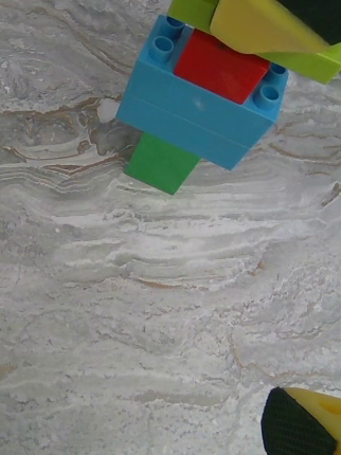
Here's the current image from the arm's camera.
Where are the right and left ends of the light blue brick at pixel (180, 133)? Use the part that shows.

(242, 161) and (120, 106)

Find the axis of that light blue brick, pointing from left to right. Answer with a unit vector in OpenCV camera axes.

x=0.90, y=0.43, z=0.13

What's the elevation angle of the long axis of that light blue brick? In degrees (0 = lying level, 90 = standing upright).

2°

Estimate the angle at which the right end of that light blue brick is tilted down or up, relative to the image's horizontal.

24° down

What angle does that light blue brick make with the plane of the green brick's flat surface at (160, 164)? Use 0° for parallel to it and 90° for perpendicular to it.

2°

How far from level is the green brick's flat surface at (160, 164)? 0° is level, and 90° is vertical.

88°

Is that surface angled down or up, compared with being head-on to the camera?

down

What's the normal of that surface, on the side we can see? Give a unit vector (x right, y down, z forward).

x=-0.26, y=0.80, z=-0.54

